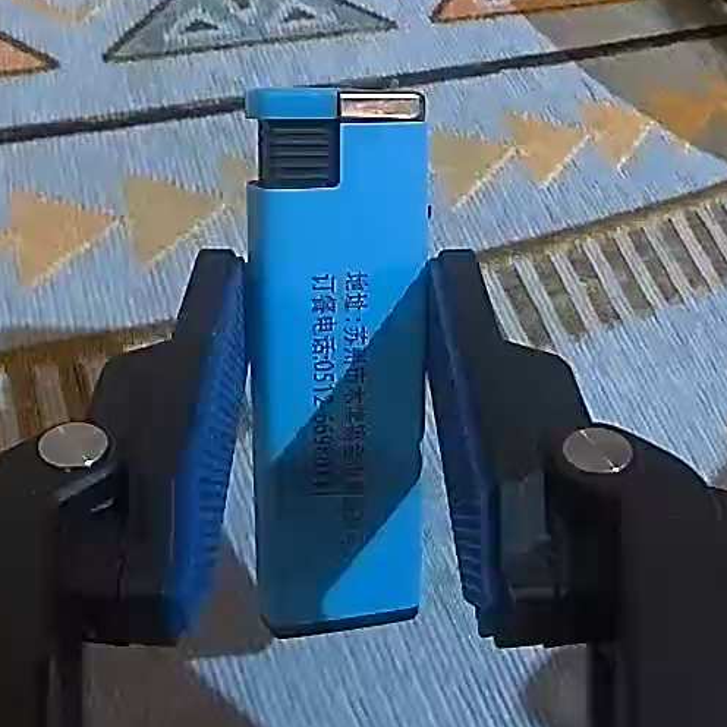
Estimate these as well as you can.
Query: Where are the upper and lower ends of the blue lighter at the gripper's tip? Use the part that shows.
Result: [339, 88] and [338, 634]
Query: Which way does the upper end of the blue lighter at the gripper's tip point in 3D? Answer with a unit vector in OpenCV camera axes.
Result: x=0.00, y=-0.96, z=-0.26
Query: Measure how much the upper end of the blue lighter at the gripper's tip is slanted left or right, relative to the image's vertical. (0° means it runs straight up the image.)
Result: 0 degrees.
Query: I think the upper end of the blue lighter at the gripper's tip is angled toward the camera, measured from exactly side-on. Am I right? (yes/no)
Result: Yes.
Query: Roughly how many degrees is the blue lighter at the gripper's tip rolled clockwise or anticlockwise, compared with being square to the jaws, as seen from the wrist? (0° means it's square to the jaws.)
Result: 0 degrees.
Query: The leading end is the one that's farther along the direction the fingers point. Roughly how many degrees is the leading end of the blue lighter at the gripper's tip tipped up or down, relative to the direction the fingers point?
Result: 70 degrees up.
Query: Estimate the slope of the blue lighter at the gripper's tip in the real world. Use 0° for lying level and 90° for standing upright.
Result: 40 degrees.
